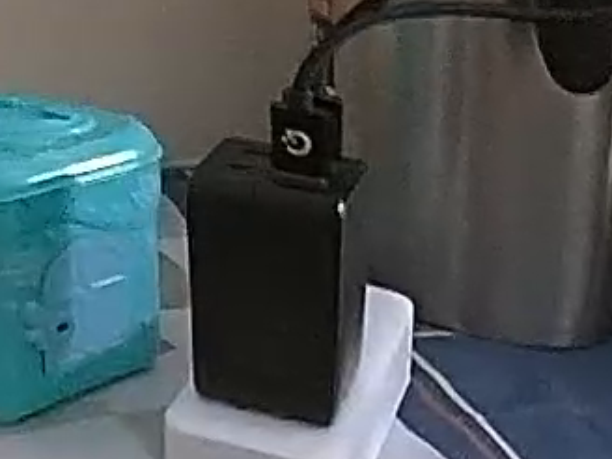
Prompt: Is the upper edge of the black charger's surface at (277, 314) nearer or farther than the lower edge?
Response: Nearer.

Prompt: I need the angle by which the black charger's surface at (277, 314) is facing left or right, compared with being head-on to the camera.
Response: 14° left.

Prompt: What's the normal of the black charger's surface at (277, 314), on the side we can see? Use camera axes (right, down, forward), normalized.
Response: (-0.18, 0.38, -0.90)

